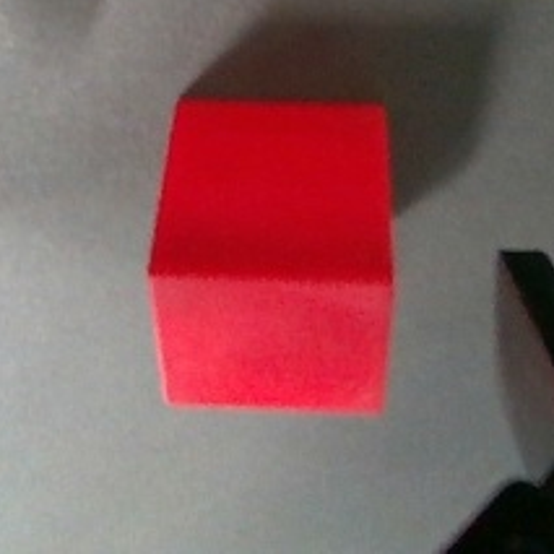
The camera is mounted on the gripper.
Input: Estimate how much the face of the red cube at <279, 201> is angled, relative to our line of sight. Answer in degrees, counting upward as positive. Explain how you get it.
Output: Normal (right, down, forward): x=0.00, y=-0.59, z=-0.80
Result: 40
